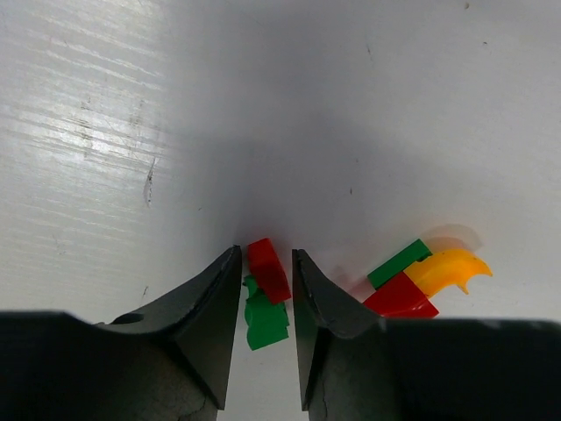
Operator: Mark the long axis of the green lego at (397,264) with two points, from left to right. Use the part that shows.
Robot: (370,282) and (424,245)
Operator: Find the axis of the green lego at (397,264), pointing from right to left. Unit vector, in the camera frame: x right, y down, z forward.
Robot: (-0.77, 0.61, 0.21)
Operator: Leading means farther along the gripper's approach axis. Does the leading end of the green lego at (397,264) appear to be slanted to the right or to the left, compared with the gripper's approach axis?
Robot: Right
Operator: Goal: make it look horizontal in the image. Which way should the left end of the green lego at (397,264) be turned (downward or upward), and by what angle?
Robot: Turn it 35 degrees up
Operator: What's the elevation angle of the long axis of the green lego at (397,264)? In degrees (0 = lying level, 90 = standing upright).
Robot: 0 degrees
